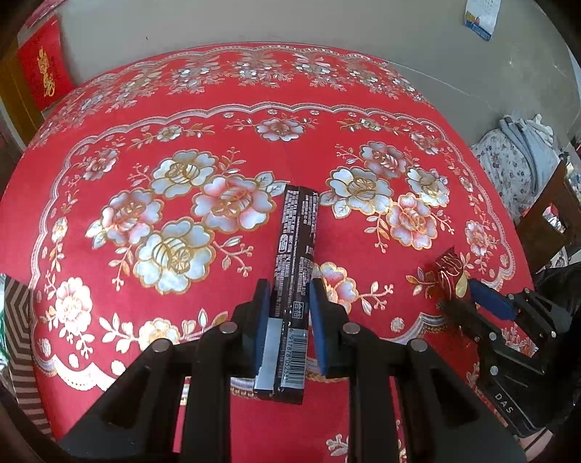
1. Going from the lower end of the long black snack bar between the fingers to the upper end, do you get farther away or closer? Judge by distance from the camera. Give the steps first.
Ends: upper 297,185; lower 286,403
Axis, lower to upper (right, down, forward): x=0.05, y=-0.82, z=0.56
Result: farther away
